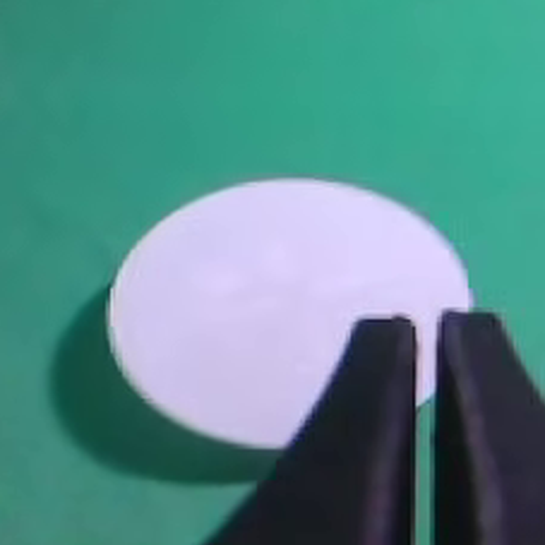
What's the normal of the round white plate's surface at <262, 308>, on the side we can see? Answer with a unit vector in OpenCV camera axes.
x=-0.03, y=-0.71, z=-0.70
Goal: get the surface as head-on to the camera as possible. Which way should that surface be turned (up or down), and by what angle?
turn it 44° down
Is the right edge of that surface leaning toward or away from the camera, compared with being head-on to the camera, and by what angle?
3° toward the camera
